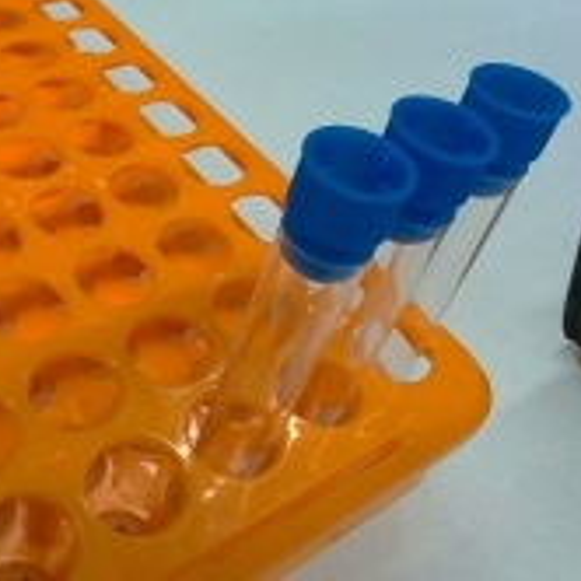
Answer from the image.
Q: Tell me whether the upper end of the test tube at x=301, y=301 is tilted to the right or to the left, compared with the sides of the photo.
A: right
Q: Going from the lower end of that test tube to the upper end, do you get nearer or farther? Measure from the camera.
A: nearer
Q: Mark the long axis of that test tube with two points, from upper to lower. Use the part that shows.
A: x=375, y=134 and x=224, y=473
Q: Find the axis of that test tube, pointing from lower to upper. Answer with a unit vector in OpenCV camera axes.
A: [0.28, -0.64, -0.72]
